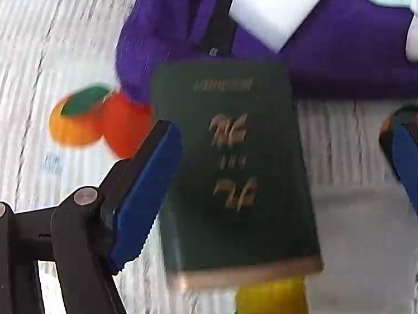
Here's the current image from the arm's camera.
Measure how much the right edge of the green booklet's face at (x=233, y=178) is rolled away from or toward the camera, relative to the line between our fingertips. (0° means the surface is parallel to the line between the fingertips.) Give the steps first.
Normal (right, down, forward): x=0.04, y=-0.17, z=-0.98
Line between the fingertips: x=0.98, y=0.04, z=-0.21
Result: 14 deg away
